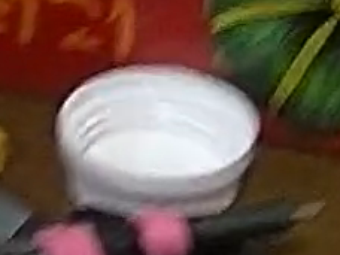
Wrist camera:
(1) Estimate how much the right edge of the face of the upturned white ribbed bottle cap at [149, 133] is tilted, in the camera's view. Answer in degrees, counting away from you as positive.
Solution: 5
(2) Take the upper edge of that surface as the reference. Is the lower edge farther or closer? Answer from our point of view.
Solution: Closer
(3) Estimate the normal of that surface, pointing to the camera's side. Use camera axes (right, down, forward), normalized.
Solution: x=0.07, y=-0.78, z=-0.62
